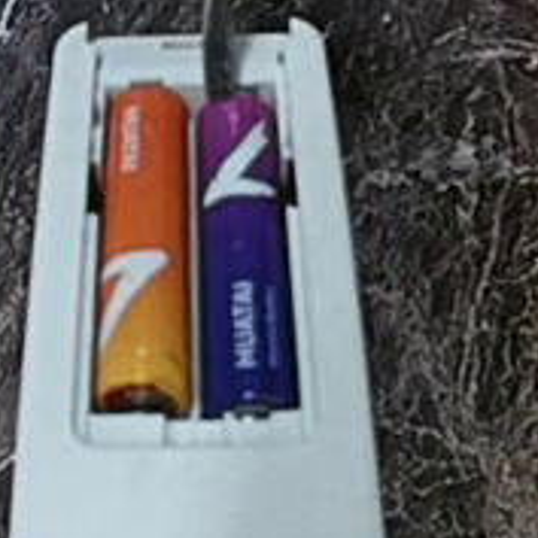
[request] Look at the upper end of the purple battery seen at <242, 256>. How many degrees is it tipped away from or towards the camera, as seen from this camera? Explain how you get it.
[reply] Ends: upper <235, 95>; lower <248, 416>
Axis, lower to upper (right, down, forward): (-0.05, -0.81, 0.58)
Result: Away from the camera by 37 degrees.
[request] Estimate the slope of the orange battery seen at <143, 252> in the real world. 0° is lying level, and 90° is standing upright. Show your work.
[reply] Ends: lower <139, 414>; upper <148, 89>
Axis, upper to lower (right, down, forward): (0.05, 0.81, -0.58)
Up: (-0.60, -0.39, -0.70)
Result: 3 degrees.
